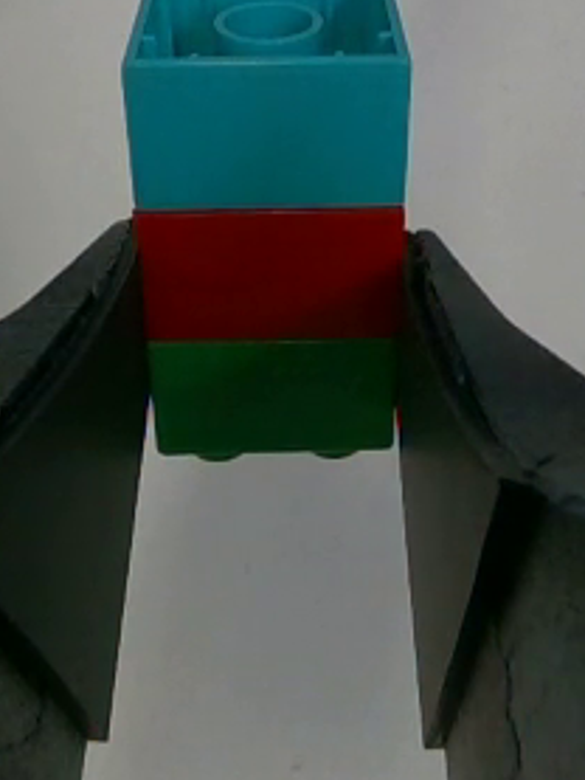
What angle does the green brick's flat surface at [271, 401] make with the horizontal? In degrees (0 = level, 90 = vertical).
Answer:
58°
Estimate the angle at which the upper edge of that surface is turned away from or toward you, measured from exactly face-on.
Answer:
Toward me by 44°
